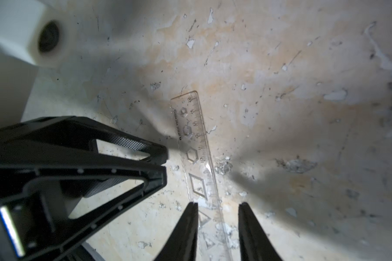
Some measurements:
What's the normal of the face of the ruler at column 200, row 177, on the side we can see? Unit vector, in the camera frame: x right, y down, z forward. (-0.54, 0.13, -0.83)
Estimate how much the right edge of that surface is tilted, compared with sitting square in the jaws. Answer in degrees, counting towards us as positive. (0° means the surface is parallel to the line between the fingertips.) 25
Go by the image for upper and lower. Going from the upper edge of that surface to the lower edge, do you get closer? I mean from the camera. Nope.
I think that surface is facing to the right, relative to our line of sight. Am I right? Nope.
